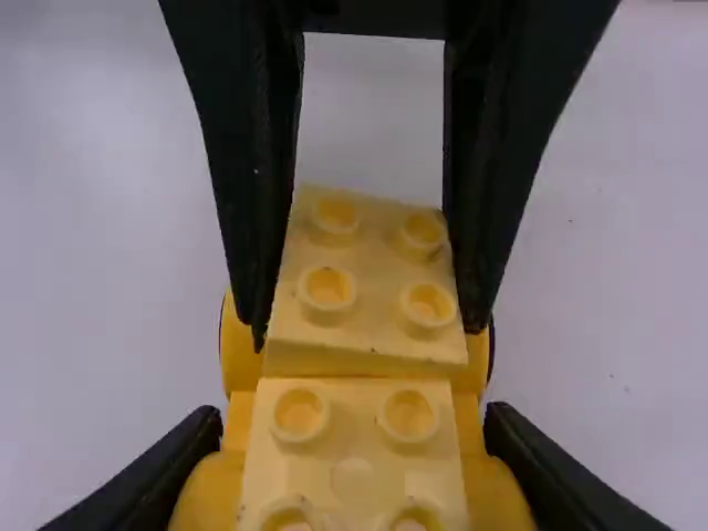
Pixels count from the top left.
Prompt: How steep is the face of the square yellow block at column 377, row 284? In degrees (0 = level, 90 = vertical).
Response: 9 degrees

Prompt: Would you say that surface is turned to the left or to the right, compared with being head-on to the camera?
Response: right

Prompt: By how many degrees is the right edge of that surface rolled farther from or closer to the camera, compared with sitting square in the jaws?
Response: 10 degrees farther

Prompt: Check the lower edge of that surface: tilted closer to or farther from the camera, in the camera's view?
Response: closer

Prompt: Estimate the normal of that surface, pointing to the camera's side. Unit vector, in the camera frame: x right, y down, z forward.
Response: (0.15, -0.56, -0.82)

